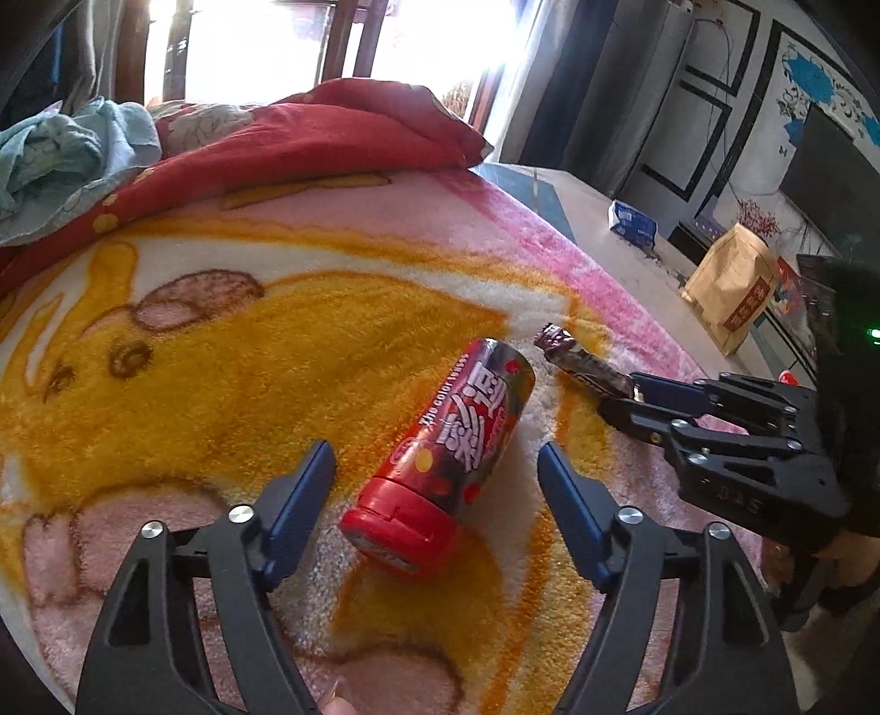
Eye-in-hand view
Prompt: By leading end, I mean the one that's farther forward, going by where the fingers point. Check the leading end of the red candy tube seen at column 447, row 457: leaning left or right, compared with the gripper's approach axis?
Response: Right

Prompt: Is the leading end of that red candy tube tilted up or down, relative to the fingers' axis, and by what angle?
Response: 29 deg up

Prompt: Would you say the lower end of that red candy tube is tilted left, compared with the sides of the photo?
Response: Yes

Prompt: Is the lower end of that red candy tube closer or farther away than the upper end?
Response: Closer

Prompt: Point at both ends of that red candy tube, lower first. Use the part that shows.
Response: column 380, row 563 and column 509, row 346

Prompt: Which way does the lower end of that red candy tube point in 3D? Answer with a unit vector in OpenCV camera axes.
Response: x=-0.46, y=0.60, z=-0.65

